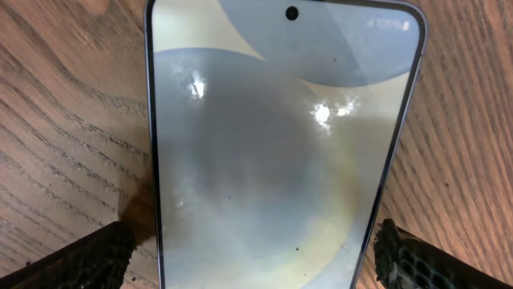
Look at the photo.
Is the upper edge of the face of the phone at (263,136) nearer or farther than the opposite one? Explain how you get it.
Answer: Normal (right, down, forward): x=0.05, y=0.34, z=-0.94
Result: Nearer
